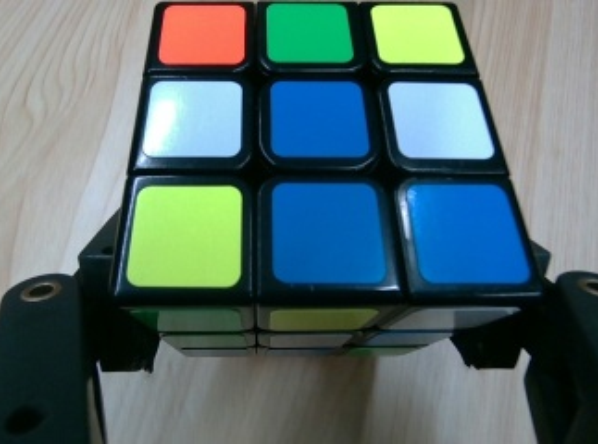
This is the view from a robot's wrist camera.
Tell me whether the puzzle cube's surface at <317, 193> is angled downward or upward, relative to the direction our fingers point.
upward
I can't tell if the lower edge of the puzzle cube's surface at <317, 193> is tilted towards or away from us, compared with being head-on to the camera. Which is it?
towards us
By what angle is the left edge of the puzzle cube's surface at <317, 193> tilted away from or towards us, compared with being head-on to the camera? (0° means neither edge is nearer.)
towards us by 7°
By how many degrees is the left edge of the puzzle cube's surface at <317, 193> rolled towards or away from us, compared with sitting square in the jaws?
0°
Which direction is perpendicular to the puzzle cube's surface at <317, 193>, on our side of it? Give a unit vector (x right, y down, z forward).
[0.08, -0.36, -0.93]
